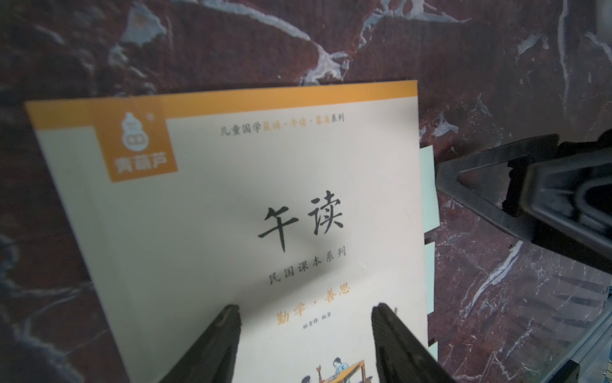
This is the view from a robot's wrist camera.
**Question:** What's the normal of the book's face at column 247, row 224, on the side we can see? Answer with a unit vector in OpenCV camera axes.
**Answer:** [0.39, 0.14, -0.91]

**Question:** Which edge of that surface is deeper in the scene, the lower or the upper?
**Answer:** the lower edge

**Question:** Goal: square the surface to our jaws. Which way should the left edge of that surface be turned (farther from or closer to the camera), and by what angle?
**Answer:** turn it farther from the camera by 23 degrees

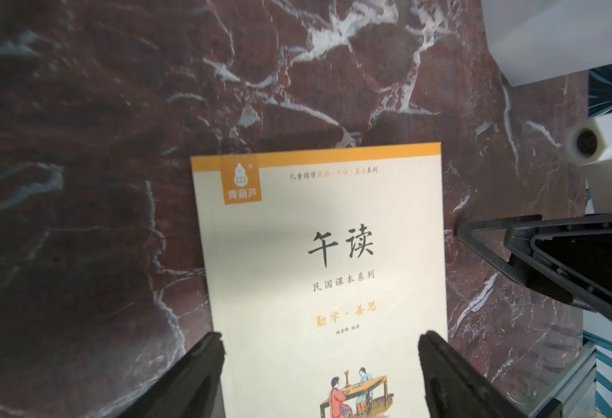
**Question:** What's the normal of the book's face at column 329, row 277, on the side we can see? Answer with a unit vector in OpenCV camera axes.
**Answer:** [0.42, 0.02, -0.91]

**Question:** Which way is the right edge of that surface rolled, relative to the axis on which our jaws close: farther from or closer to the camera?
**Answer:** farther from the camera

